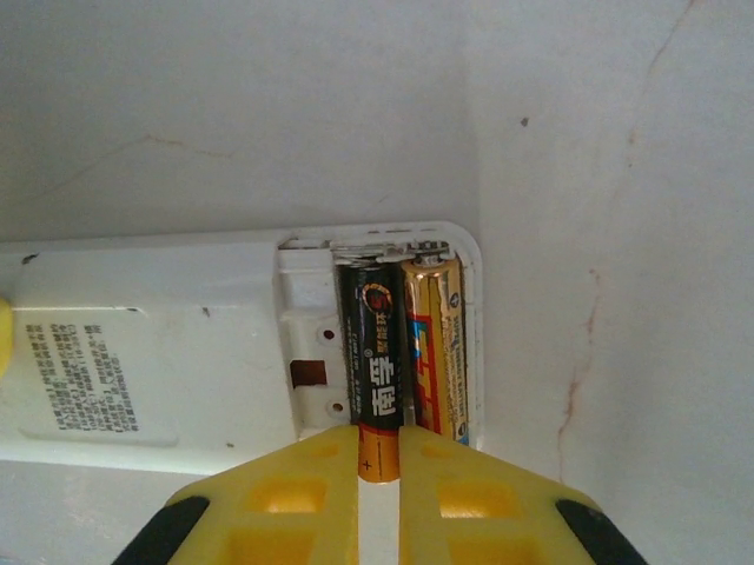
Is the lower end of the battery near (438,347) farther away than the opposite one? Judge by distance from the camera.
yes
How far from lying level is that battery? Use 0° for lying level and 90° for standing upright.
2°
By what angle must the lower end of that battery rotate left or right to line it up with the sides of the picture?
turn it 3° left
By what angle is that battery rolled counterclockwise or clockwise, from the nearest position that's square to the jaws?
6° counterclockwise
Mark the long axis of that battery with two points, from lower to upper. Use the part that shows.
(444,445) and (432,254)
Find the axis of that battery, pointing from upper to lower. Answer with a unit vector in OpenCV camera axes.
[0.10, 0.95, 0.31]
